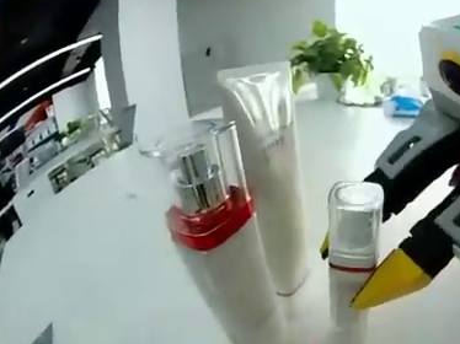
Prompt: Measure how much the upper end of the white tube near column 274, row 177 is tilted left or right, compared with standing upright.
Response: 1° left.

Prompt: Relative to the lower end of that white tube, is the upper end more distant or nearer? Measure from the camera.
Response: Nearer.

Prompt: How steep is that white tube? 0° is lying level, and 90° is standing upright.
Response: 85°.

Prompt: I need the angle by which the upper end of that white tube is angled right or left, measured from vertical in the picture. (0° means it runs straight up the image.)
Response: 9° left.

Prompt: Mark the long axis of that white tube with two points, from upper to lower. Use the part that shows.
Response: column 260, row 62 and column 295, row 293

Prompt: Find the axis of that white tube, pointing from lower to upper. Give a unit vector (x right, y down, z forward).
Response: (-0.22, -0.93, -0.28)

